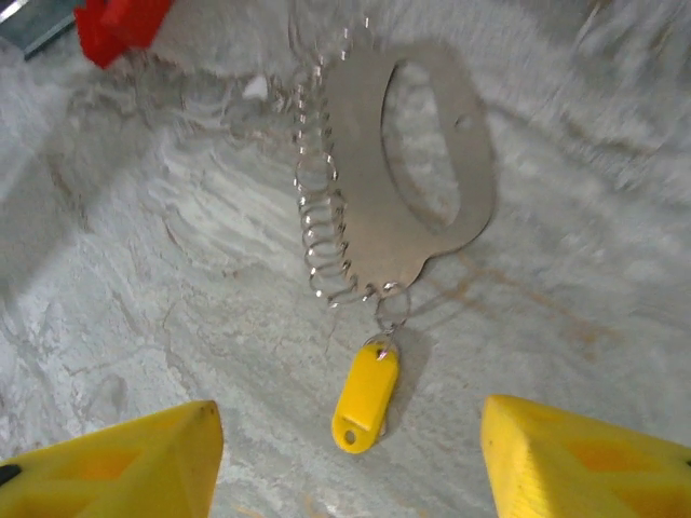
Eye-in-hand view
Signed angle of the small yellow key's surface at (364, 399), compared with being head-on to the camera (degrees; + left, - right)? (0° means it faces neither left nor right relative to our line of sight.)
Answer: 26
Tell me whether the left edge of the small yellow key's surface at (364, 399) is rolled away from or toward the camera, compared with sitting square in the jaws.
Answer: away from the camera
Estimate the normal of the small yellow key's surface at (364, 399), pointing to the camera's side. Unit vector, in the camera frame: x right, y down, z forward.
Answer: [-0.48, -0.29, -0.83]
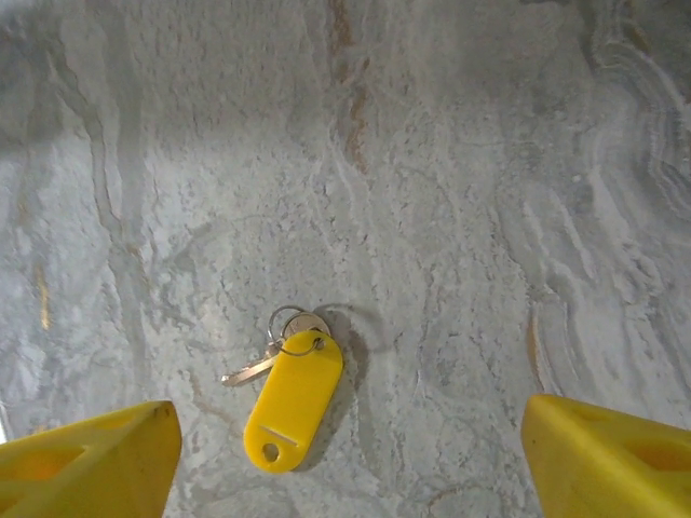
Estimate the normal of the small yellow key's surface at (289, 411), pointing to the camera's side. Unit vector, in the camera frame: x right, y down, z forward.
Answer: [-0.10, -0.13, -0.99]
